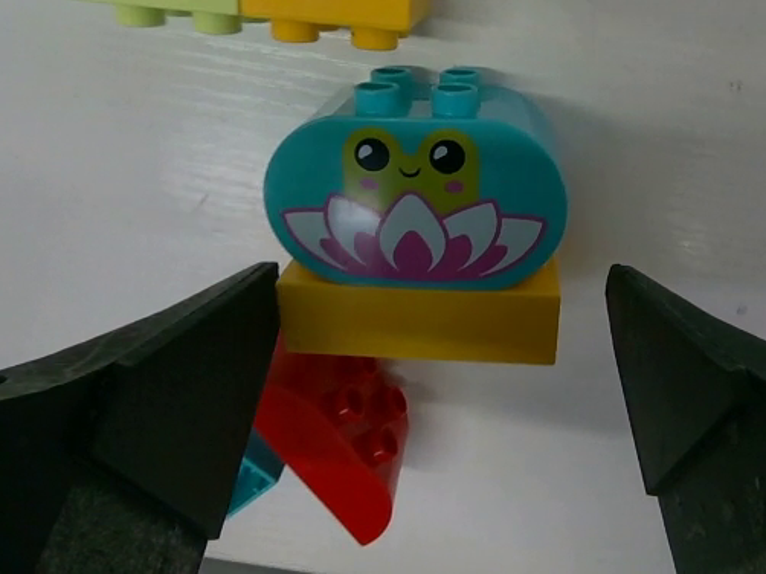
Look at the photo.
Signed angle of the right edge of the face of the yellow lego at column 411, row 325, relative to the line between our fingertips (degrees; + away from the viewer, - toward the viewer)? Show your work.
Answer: Normal (right, down, forward): [-0.19, 0.53, -0.83]
Line between the fingertips: [0.99, 0.01, -0.14]
Result: -4
